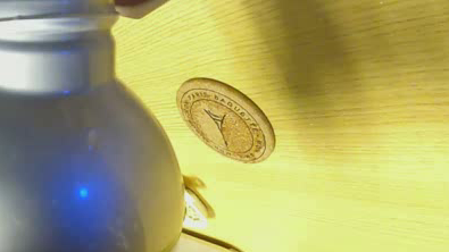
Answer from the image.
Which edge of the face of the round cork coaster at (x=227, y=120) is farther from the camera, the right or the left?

left

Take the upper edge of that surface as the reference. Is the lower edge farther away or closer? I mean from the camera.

farther away

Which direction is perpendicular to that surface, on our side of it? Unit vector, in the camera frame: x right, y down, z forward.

(-0.46, 0.69, -0.56)

